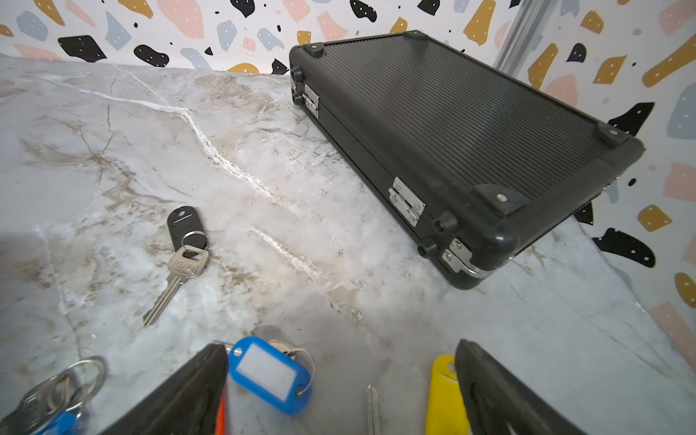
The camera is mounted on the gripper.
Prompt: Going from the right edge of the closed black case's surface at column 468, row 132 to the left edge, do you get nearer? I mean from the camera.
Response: Yes

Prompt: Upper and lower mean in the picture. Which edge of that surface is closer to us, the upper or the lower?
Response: The lower edge

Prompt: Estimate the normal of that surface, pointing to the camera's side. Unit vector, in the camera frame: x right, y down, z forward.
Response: x=0.09, y=-0.63, z=-0.77

